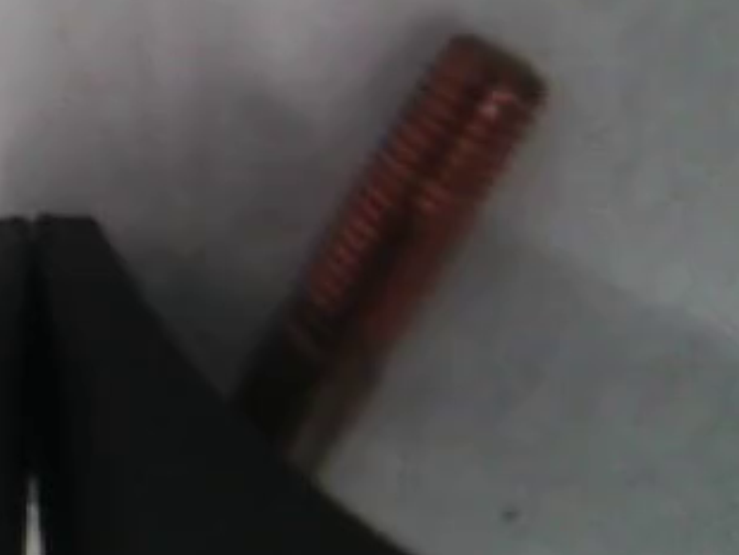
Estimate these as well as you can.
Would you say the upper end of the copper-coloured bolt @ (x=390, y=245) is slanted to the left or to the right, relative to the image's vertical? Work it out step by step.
Ends: upper (x=505, y=51); lower (x=274, y=442)
Result: right
